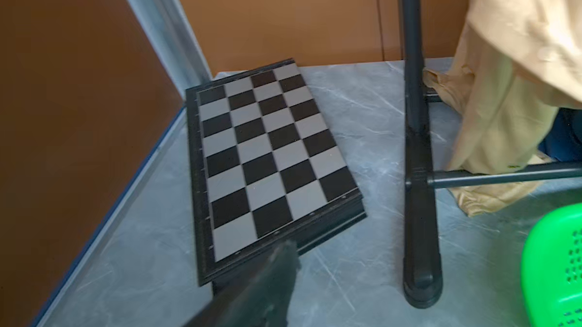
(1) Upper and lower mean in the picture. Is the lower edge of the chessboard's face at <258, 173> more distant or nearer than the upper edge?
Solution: Nearer
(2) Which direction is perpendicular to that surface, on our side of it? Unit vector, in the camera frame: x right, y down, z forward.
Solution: x=-0.28, y=-0.65, z=-0.71
